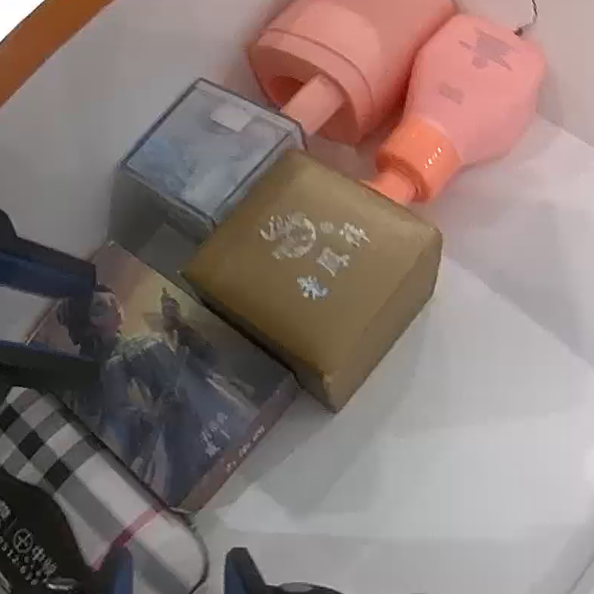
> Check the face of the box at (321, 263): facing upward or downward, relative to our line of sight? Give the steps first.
Normal (right, down, forward): (-0.15, -0.37, -0.92)
Result: Upward
